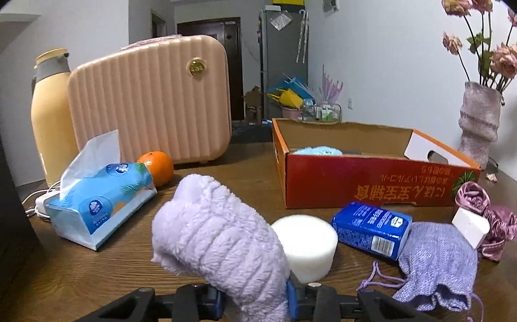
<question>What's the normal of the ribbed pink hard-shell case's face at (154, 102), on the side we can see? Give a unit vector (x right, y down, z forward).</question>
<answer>(0.14, 0.34, -0.93)</answer>
